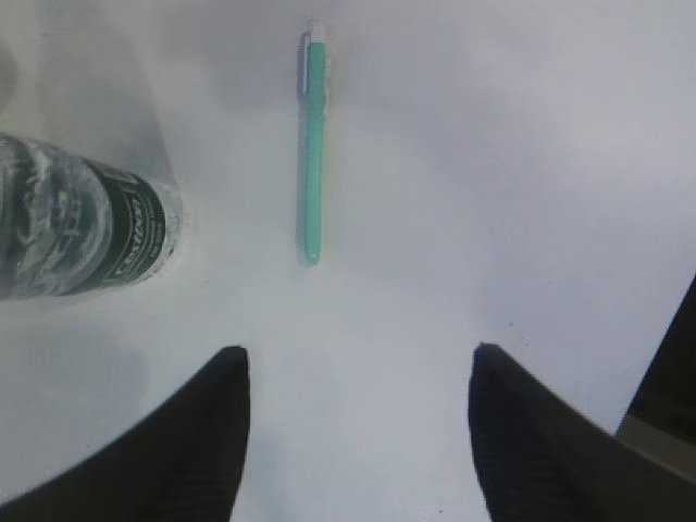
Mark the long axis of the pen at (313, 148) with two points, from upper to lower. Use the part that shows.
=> (313, 23) and (313, 263)
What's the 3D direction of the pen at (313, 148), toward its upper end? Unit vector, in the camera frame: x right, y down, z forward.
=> (0.00, -1.00, -0.01)
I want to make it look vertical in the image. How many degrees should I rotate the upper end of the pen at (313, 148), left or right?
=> 0 degrees
